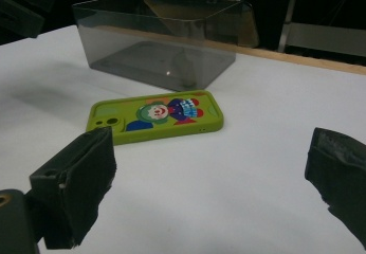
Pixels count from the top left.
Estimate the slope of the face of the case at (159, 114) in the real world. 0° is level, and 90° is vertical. 1°
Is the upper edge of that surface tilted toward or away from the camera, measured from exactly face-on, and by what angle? 56° away
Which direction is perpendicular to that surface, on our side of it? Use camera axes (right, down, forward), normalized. (-0.03, -0.80, -0.61)
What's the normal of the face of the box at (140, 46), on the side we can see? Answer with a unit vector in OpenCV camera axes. (-0.52, 0.53, -0.67)
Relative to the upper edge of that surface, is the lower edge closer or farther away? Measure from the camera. Farther away
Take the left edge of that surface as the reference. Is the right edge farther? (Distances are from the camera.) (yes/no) No
